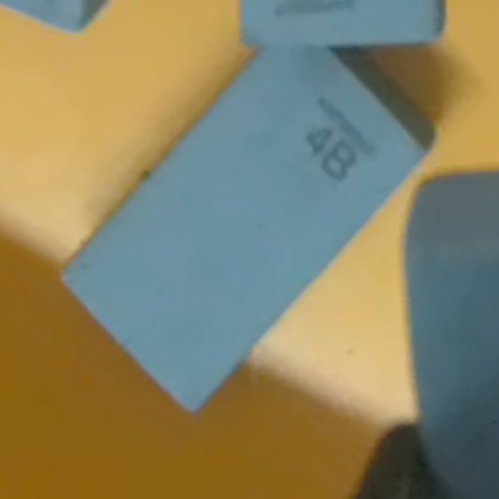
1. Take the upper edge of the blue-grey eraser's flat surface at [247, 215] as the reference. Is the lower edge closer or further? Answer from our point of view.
Further.
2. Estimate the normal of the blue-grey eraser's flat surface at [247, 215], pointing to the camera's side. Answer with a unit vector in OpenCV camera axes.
[-0.28, 0.34, -0.90]
